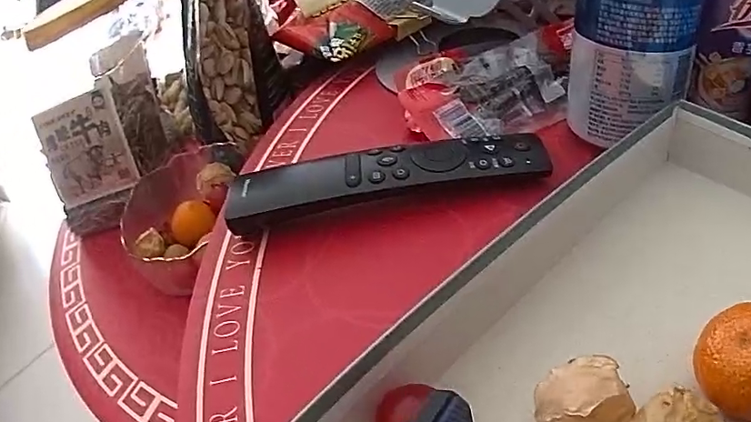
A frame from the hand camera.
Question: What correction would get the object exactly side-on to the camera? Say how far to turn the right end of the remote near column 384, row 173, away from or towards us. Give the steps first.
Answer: Ends: right column 550, row 147; left column 222, row 206
Axis, left to right (right, down, forward): (0.98, -0.17, -0.02)
Result: 0°

